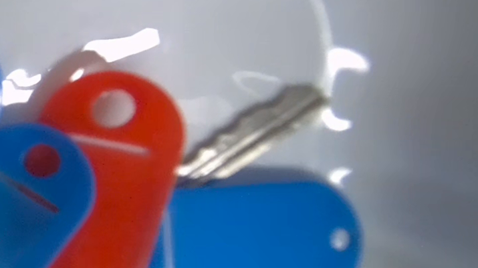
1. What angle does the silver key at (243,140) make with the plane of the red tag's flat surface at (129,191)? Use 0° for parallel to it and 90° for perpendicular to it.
6 degrees
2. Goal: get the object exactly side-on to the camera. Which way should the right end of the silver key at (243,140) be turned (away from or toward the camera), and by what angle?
Turn it toward the camera by 13 degrees
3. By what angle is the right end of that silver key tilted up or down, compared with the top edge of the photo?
Up by 34 degrees
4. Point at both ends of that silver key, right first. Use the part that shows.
(320,89) and (178,184)
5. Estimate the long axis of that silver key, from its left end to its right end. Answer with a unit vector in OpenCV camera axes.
(0.74, -0.63, 0.23)
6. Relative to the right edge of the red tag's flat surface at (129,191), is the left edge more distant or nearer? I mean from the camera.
Nearer
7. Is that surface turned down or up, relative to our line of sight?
Down
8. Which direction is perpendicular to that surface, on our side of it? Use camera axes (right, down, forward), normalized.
(0.58, 0.22, -0.79)
